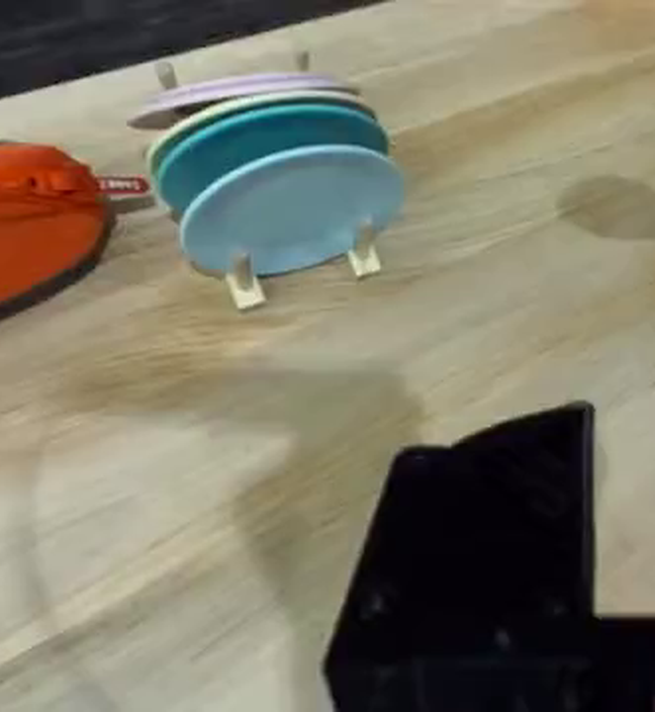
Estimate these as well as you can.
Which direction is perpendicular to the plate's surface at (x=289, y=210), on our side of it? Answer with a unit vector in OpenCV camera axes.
[0.34, 0.88, -0.34]
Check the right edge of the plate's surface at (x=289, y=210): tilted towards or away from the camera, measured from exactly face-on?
away
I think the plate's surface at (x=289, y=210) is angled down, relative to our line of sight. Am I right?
yes
